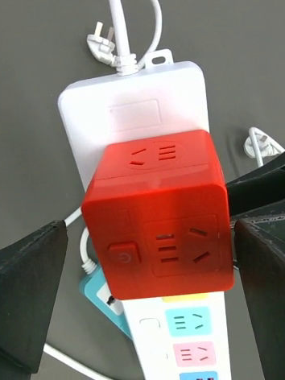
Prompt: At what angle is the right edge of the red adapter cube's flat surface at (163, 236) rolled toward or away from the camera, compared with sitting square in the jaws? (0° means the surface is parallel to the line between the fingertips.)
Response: toward the camera by 2 deg

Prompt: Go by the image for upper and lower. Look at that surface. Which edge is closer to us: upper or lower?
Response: the upper edge

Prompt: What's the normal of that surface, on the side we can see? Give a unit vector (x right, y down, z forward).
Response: x=-0.06, y=0.47, z=-0.88

